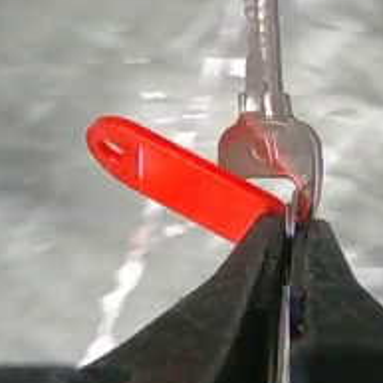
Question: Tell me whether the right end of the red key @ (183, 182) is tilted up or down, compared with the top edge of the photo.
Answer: Down

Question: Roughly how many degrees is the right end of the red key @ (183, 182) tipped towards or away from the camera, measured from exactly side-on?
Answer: Towards the camera by 12 degrees

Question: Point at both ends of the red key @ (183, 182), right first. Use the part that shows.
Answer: (276, 229) and (86, 133)

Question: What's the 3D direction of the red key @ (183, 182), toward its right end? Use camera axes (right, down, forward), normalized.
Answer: x=0.87, y=0.45, z=-0.19

